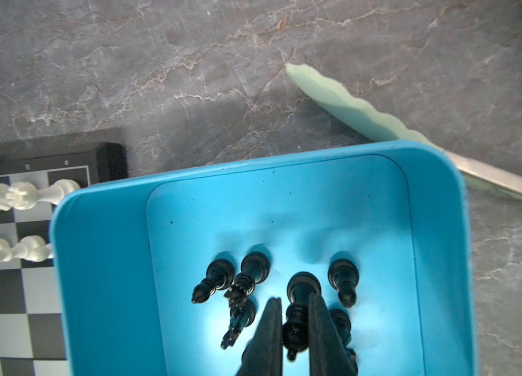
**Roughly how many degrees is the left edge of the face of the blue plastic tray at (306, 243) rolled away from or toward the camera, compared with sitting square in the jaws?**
away by 7°

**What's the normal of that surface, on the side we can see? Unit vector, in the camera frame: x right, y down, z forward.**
(-0.27, 0.05, -0.96)

